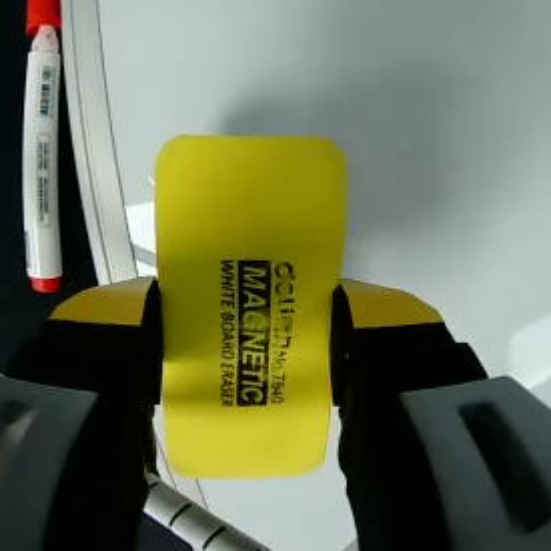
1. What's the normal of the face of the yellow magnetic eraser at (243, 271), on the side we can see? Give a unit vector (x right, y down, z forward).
x=0.12, y=0.19, z=-0.97
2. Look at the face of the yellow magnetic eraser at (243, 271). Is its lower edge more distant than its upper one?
Yes
